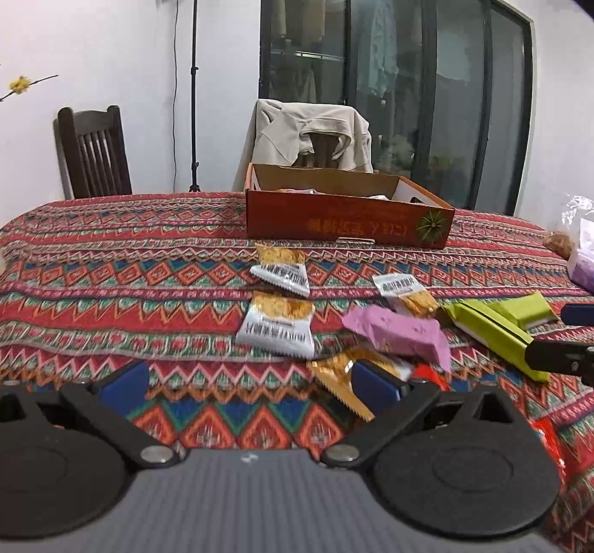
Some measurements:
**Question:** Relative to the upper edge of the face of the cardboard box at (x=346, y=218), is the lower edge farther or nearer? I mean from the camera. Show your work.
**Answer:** Normal (right, down, forward): [0.10, 0.55, -0.83]
Result: farther

